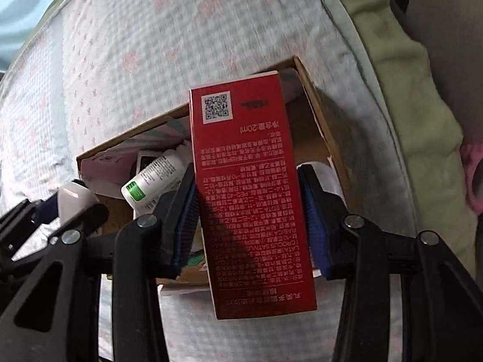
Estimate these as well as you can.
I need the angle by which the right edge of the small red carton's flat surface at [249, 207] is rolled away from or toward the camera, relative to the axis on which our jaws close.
toward by 9°
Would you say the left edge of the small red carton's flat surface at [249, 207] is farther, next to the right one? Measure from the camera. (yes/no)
yes
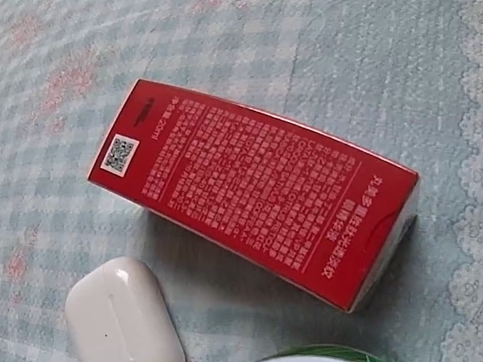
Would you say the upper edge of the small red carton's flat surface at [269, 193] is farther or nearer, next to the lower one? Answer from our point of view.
farther
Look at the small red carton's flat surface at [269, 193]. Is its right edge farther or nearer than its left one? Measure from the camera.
nearer
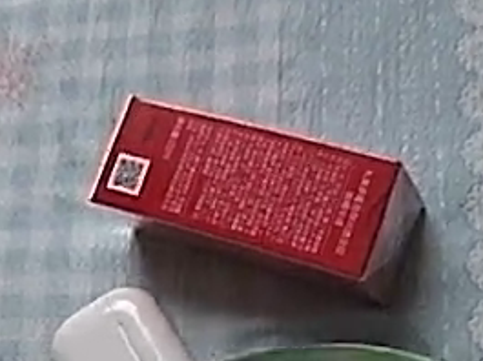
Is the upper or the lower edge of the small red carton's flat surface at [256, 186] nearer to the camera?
lower
